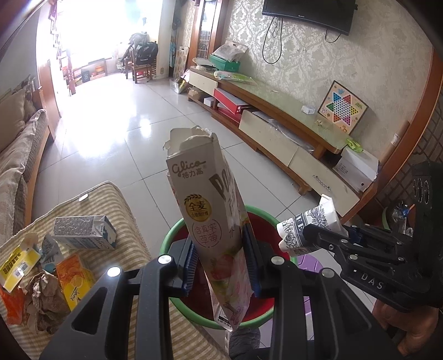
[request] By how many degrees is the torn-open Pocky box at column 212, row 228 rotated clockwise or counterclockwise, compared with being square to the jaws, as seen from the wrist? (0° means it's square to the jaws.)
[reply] 9 degrees CCW
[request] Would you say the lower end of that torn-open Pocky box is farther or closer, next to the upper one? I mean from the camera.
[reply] Farther
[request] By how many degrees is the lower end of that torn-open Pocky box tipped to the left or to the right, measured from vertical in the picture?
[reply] 11 degrees right
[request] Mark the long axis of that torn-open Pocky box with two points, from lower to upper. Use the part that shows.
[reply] column 235, row 329 and column 193, row 124
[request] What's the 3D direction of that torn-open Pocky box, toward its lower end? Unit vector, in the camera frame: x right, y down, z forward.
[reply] (0.14, 0.95, 0.28)
